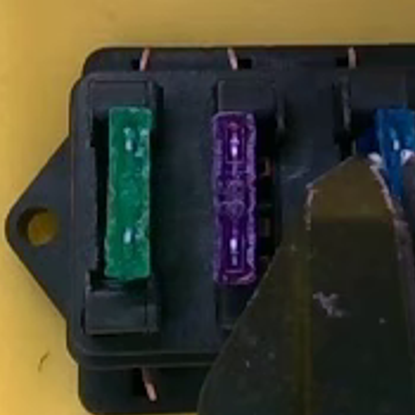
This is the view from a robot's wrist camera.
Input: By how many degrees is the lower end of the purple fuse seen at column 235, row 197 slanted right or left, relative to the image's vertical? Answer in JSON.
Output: {"direction": "none", "degrees": 0}
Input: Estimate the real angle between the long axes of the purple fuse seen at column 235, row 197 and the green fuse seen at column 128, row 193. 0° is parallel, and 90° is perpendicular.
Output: 4°.
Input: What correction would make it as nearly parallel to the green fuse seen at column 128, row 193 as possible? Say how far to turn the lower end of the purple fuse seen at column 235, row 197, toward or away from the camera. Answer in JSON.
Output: {"turn": "toward", "degrees": 4}
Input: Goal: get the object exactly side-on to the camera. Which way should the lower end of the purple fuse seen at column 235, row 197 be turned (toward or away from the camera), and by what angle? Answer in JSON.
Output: {"turn": "away", "degrees": 4}
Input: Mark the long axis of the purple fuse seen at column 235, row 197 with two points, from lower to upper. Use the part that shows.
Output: column 235, row 283 and column 235, row 112
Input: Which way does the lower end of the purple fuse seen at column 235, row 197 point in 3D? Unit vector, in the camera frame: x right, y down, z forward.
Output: (0.00, 1.00, -0.05)
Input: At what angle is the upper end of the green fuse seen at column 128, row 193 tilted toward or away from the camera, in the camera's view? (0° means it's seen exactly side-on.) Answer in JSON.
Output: {"direction": "away", "degrees": 8}
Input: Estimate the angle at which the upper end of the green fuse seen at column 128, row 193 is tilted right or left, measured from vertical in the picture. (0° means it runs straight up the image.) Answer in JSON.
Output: {"direction": "right", "degrees": 2}
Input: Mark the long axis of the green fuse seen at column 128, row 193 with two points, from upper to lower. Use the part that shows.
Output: column 131, row 107 and column 125, row 281
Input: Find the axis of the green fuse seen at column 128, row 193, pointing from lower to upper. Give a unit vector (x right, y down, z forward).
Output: (0.01, -0.99, 0.12)
